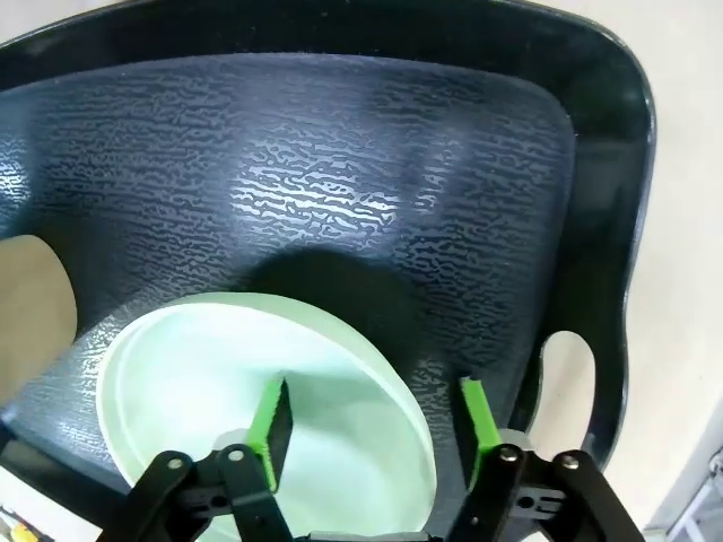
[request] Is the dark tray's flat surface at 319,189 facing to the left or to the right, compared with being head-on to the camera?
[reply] To the left.
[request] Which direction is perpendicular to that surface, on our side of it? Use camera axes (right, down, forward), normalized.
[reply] x=-0.12, y=0.29, z=-0.95
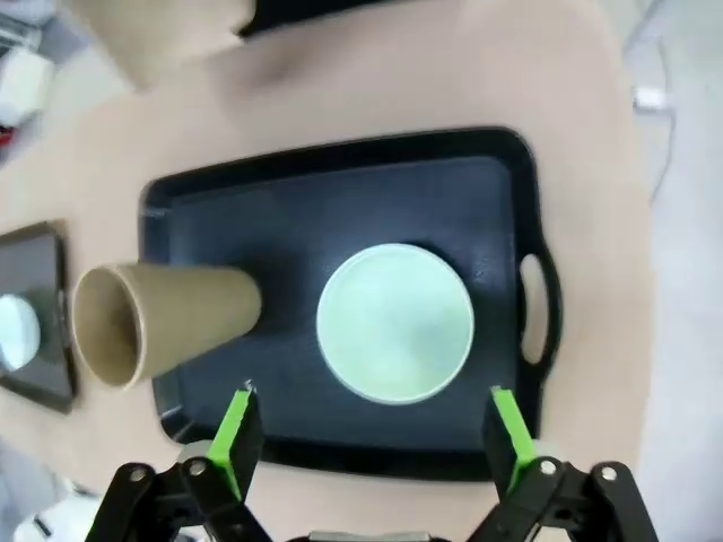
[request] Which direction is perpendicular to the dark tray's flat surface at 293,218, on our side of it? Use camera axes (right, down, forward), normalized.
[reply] x=-0.29, y=0.03, z=-0.96
